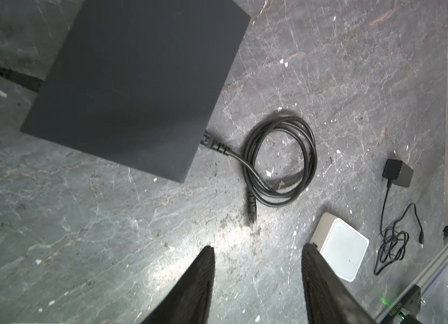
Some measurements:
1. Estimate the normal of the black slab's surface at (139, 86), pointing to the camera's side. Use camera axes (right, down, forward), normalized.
[0.30, 0.15, -0.94]
